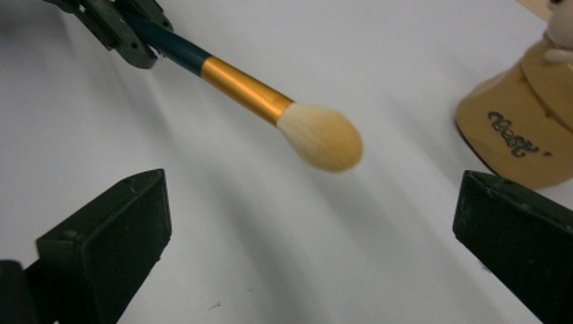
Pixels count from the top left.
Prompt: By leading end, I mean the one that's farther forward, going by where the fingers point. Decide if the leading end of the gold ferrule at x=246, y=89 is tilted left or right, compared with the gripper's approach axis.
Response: left

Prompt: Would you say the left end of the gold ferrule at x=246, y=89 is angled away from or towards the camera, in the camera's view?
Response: away

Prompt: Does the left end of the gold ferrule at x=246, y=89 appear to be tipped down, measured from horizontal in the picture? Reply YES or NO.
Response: NO

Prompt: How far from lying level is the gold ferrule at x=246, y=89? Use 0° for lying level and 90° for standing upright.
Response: 0°

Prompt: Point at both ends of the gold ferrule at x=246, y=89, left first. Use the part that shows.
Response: x=203, y=63 and x=285, y=113

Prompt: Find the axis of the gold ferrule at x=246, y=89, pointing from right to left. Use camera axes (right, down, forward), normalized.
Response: x=-0.81, y=-0.54, z=0.20

